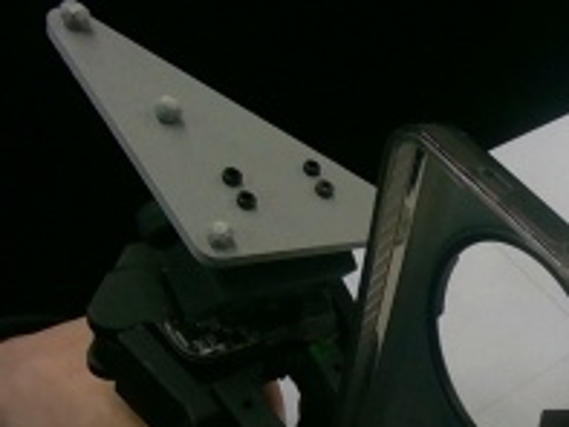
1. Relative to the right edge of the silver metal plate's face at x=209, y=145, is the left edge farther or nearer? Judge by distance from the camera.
nearer
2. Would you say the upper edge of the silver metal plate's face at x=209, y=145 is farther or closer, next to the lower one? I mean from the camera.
farther
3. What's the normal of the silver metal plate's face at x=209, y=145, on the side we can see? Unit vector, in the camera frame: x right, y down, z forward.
x=0.26, y=-0.61, z=-0.75
